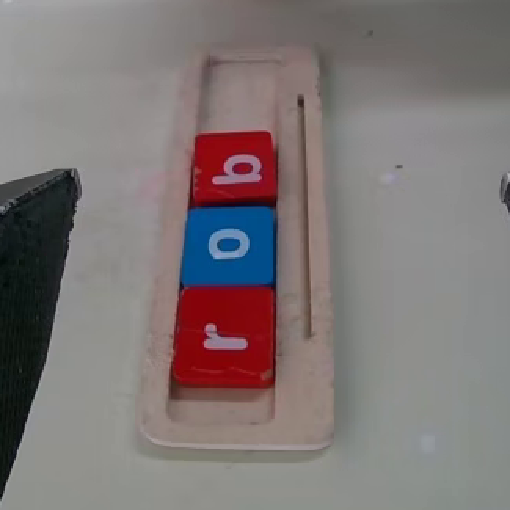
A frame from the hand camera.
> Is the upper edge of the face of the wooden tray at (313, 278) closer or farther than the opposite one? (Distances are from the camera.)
farther
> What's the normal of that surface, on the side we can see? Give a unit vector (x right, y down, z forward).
(-0.05, -0.48, -0.88)
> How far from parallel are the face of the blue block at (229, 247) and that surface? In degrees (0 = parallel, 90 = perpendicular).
1 degree
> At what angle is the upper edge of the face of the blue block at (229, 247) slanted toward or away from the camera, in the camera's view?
30 degrees away
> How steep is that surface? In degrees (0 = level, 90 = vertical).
2 degrees
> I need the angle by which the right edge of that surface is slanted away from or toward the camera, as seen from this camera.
6 degrees toward
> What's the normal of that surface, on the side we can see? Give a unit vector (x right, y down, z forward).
(-0.06, -0.48, -0.87)
